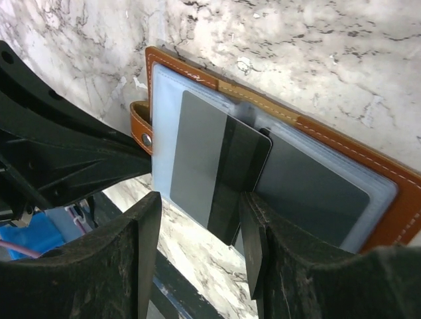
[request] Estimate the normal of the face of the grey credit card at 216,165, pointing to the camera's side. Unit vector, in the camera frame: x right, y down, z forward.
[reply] [-0.67, 0.39, -0.64]
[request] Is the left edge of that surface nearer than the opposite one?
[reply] No.
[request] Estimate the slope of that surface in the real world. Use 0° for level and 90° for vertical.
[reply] 4 degrees.
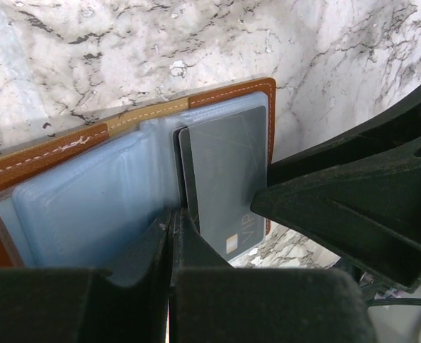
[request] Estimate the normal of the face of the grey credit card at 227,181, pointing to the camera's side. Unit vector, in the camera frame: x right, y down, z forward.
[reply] [0.65, 0.27, -0.71]
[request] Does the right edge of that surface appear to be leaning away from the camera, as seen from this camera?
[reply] Yes.
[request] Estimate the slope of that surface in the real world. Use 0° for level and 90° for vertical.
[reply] 2 degrees.
